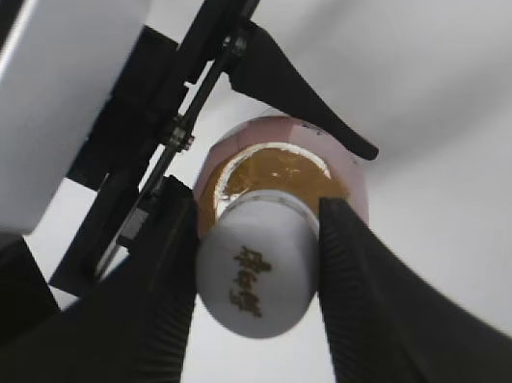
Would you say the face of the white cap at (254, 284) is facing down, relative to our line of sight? yes
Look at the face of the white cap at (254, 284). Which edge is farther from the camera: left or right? left
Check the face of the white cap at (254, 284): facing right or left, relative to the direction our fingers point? left
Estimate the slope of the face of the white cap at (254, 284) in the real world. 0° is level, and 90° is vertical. 12°
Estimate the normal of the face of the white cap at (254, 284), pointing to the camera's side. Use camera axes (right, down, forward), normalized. [-0.19, 0.28, -0.94]
